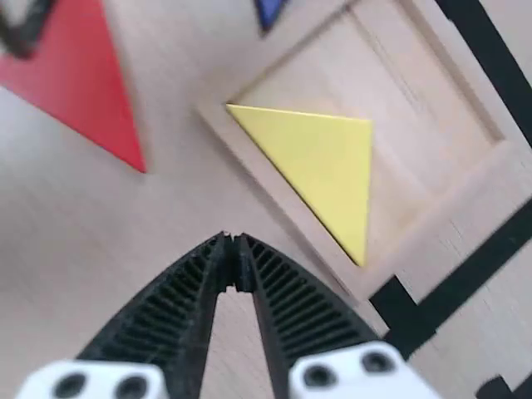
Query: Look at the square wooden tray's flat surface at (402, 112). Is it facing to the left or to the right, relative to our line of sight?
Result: right
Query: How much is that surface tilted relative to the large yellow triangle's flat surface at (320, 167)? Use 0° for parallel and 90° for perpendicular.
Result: 1 deg
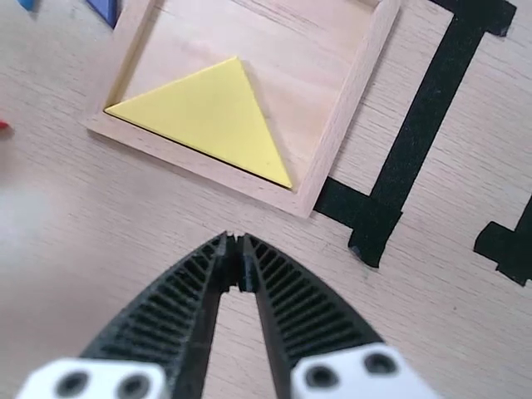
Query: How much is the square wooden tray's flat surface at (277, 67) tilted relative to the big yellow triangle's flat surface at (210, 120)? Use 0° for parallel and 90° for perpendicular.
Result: 1 deg
